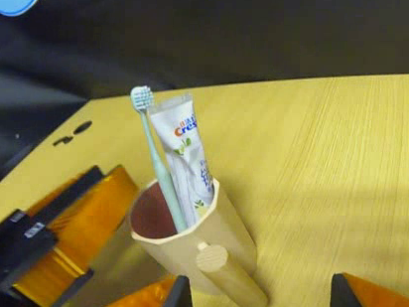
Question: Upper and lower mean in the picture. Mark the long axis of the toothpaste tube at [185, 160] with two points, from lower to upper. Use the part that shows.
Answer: [203, 223] and [170, 96]

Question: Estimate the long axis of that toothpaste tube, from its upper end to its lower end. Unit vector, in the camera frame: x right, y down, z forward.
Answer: x=0.19, y=0.95, z=0.24

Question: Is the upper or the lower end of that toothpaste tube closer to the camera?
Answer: the upper end

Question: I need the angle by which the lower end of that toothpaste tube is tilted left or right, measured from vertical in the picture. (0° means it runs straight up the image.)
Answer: 14 degrees right

